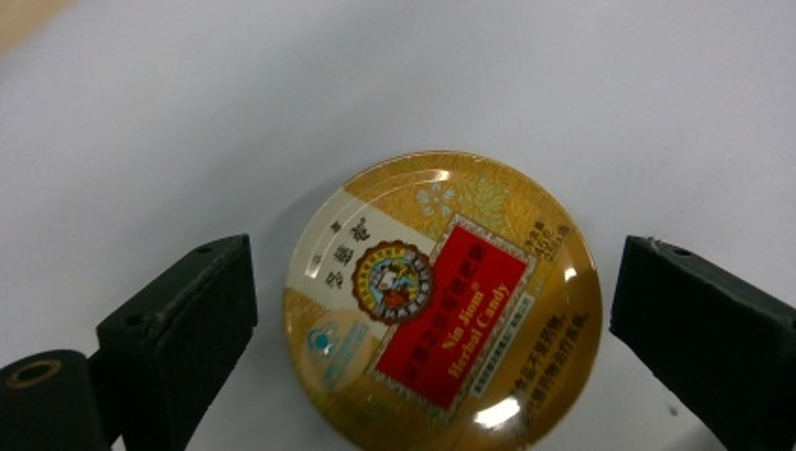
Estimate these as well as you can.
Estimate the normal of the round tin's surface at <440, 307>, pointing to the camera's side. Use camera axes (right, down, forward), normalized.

x=-0.02, y=-0.03, z=-1.00

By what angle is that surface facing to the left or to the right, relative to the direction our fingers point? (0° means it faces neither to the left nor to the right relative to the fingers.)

1° left.

